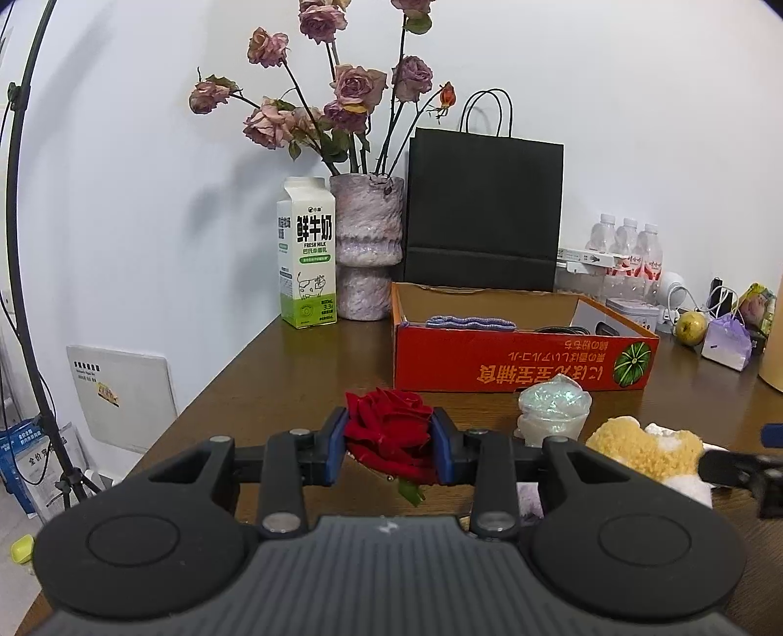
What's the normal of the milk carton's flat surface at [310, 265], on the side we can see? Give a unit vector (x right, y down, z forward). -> [0.58, 0.24, -0.78]
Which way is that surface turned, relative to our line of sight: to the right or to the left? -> Right
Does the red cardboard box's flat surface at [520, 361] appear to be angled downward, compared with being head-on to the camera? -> Yes
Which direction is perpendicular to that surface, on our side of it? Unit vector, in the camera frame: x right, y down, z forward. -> [0.01, 0.34, -0.94]
